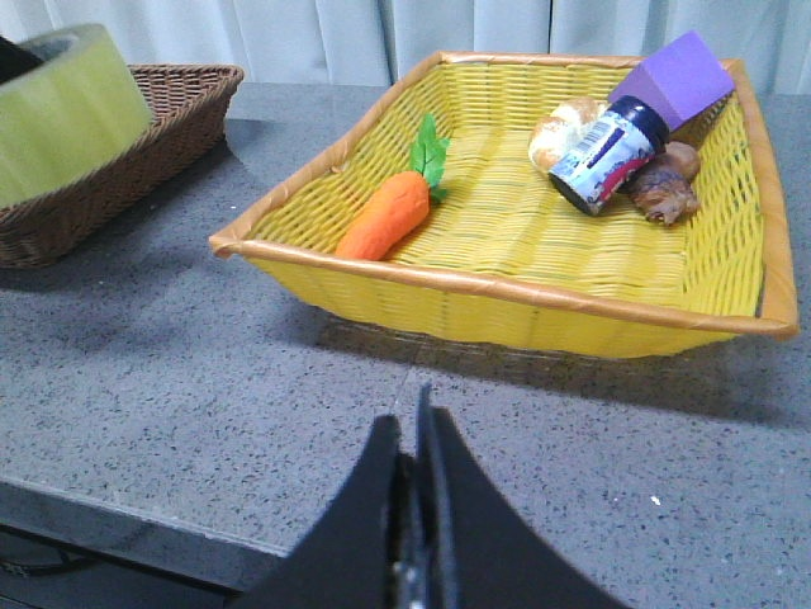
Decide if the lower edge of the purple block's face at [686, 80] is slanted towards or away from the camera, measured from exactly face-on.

Towards

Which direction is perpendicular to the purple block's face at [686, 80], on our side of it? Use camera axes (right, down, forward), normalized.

x=0.06, y=-0.14, z=-0.99

